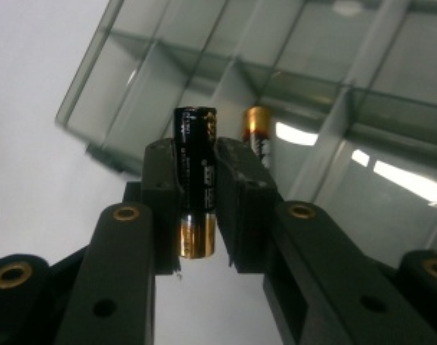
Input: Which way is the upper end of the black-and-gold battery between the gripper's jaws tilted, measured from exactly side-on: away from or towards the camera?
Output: Towards.
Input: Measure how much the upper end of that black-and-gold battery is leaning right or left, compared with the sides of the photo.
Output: Left by 1°.
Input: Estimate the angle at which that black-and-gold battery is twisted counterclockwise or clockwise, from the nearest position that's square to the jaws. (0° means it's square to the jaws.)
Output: Counterclockwise by 2°.
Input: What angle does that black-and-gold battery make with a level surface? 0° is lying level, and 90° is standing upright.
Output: 21°.
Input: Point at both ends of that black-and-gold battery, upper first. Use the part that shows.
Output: (196, 106) and (199, 258)
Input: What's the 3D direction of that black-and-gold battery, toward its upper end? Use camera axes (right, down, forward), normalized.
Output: [-0.01, -0.99, -0.17]
